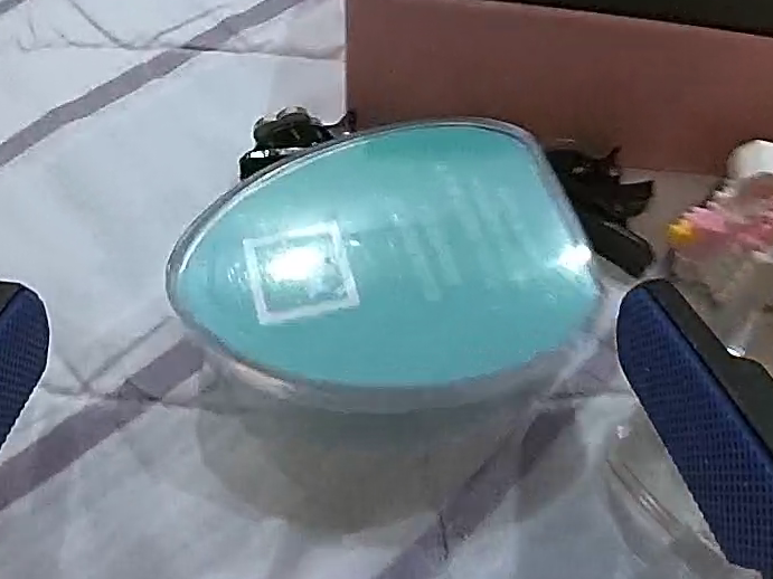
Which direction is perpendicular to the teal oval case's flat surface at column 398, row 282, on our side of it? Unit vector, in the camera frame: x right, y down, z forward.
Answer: x=0.05, y=-0.44, z=-0.89
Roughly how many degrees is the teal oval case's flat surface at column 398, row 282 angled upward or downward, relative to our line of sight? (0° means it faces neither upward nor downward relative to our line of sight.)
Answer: Up by 27 degrees
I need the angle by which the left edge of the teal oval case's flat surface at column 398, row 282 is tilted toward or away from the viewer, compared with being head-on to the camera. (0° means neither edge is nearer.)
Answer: Toward by 4 degrees
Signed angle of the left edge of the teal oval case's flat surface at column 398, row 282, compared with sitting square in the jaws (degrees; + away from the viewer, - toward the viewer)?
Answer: 2
